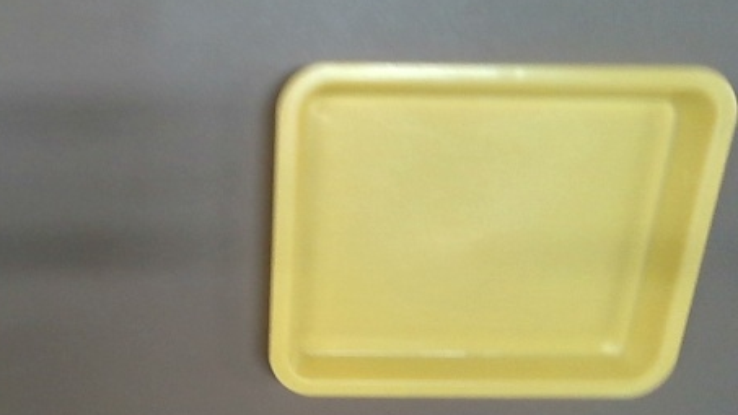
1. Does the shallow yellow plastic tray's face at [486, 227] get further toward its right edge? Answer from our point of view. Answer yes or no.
Yes.
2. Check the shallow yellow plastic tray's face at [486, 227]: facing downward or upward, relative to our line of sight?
Down.
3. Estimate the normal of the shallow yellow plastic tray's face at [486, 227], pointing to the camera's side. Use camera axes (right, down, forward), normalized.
[0.22, 0.24, -0.95]
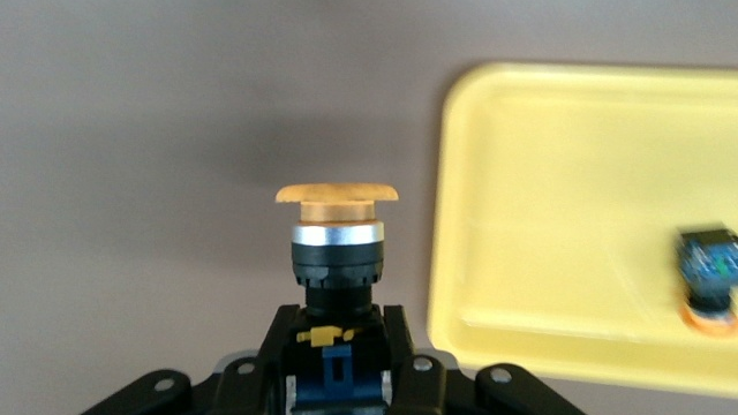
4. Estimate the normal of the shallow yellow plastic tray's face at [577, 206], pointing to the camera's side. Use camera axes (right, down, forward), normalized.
[-0.12, 0.50, -0.86]
